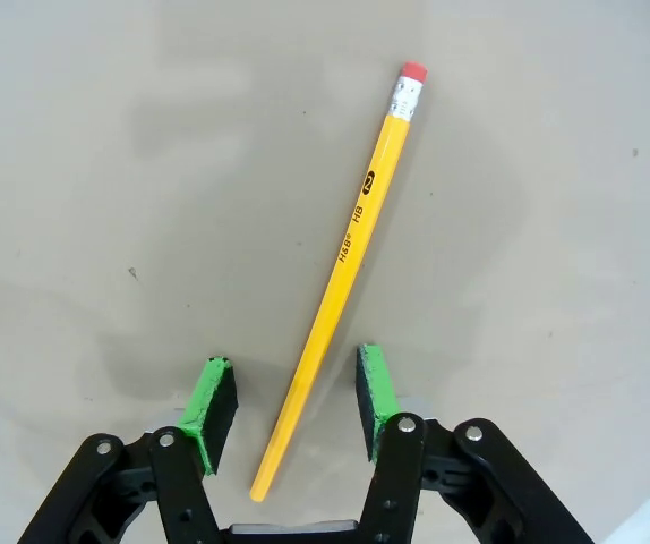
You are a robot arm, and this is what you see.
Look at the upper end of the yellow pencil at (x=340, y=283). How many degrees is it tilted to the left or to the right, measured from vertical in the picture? 20° to the right
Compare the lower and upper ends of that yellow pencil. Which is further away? the lower end
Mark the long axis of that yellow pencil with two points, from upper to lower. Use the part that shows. (x=416, y=63) and (x=254, y=500)
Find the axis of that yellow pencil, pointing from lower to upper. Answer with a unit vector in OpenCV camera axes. (0.31, -0.88, -0.36)
